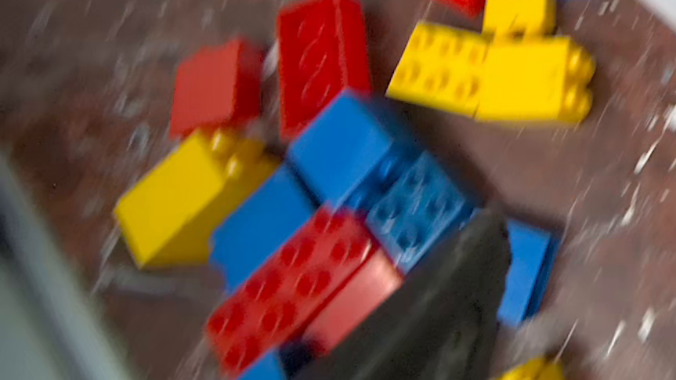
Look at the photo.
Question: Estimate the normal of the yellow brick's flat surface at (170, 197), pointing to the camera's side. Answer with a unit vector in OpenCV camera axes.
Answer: [-0.58, -0.12, -0.80]

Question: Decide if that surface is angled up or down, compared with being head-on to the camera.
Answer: up

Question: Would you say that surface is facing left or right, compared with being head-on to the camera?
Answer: left

